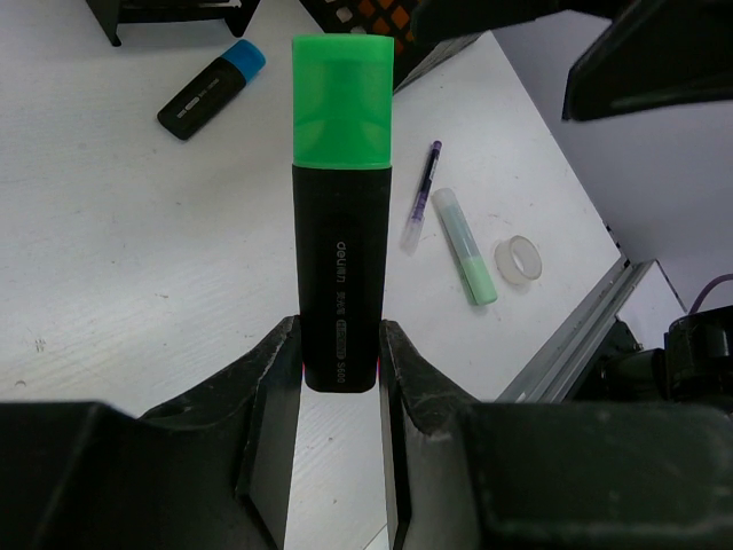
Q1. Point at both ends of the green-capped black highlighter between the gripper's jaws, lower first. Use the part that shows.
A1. column 343, row 392 and column 342, row 34

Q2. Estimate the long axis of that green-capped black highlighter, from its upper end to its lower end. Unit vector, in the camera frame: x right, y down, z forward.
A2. [-0.02, 0.92, 0.39]

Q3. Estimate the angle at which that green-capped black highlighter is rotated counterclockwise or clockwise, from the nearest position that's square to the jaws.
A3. 1° clockwise.

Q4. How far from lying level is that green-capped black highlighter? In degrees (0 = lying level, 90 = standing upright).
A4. 37°.

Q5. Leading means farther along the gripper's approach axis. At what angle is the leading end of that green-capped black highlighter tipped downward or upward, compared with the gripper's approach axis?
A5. 63° upward.

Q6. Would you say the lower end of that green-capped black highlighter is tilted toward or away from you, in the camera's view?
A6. Away from me.

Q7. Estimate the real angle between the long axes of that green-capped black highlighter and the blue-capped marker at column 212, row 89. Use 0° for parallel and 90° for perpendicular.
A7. 61°.

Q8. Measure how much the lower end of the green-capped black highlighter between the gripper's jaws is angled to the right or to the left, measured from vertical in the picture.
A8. 0°.

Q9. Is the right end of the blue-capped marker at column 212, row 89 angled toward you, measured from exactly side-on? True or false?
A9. False.

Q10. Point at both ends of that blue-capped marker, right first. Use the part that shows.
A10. column 257, row 48 and column 168, row 130

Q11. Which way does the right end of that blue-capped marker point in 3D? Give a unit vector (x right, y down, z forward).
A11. [0.40, -0.75, 0.53]

